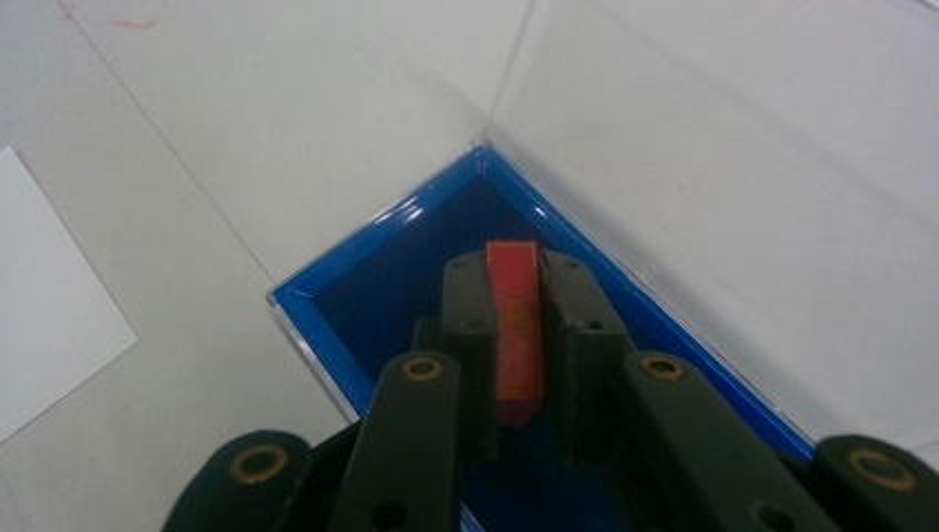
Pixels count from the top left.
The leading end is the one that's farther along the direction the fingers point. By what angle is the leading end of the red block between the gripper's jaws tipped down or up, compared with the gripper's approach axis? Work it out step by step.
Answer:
Ends: upper column 513, row 241; lower column 524, row 426
Axis, lower to upper (right, down, forward): [0.00, -0.86, 0.51]
Fingers: [-0.01, -0.31, 0.95]
Result: 42 deg up
